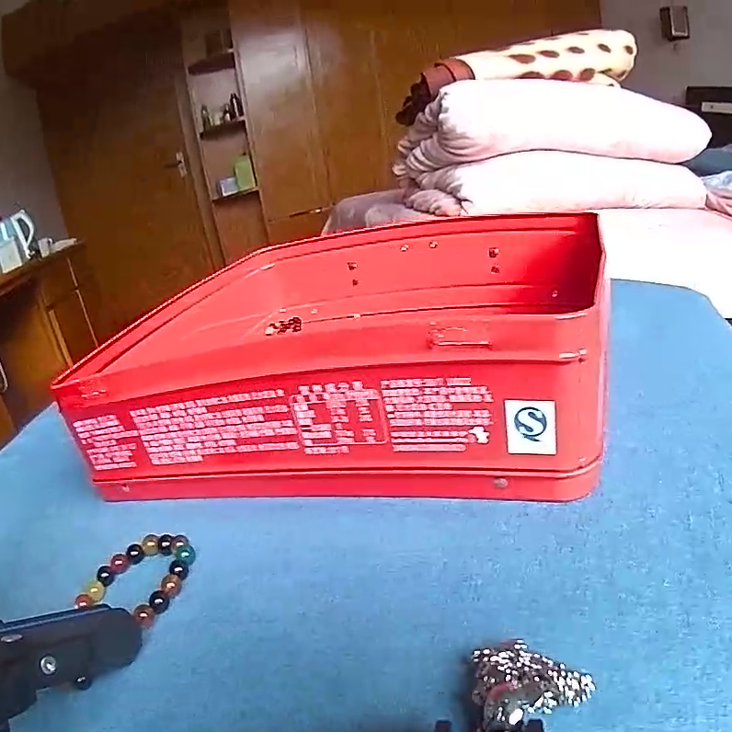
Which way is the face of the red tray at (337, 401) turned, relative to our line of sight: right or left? left
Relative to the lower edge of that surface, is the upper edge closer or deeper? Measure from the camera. closer
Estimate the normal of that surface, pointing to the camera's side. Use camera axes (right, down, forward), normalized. x=-0.34, y=0.40, z=-0.85
